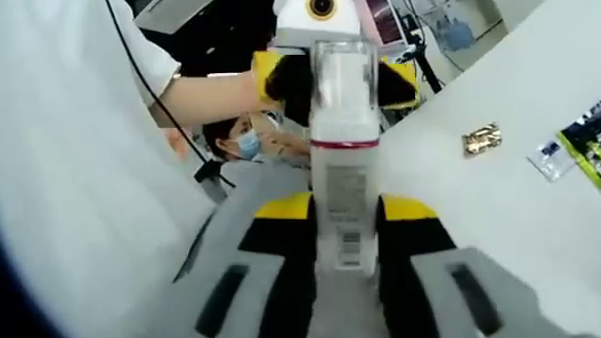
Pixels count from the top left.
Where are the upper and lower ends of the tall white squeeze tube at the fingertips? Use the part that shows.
(343,41) and (349,276)
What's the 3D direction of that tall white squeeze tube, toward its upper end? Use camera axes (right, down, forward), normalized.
[-0.04, -0.97, -0.24]
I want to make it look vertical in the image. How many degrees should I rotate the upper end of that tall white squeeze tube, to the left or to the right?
Turn it right by 1°.
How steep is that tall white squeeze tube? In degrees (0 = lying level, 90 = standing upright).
56°.
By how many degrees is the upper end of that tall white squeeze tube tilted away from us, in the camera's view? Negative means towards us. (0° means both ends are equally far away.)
-15
